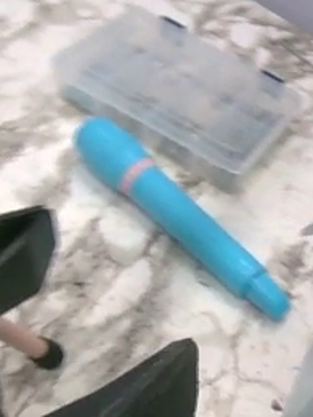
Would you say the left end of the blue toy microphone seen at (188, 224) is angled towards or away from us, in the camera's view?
Away from us.
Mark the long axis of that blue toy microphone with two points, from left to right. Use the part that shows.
(81, 125) and (286, 314)
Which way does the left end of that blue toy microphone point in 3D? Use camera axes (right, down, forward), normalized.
x=-0.66, y=-0.64, z=0.39
